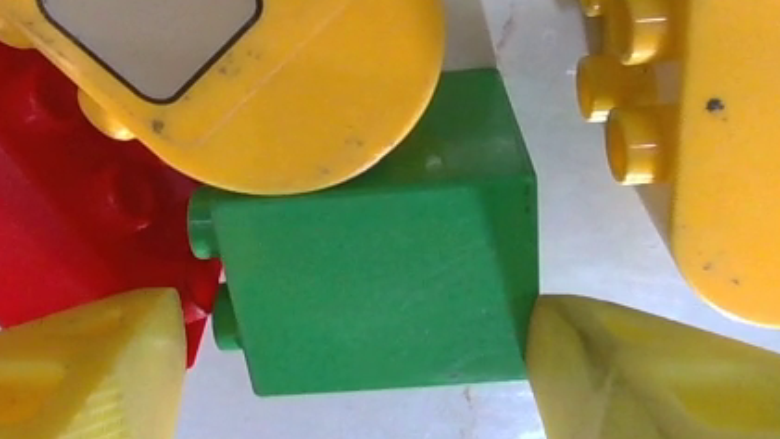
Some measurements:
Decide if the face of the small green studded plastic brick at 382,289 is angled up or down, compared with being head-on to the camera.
Down.

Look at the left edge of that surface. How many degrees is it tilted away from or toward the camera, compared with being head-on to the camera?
0°.

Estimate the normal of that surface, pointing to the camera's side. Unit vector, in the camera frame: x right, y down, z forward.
(0.01, 0.59, -0.81)

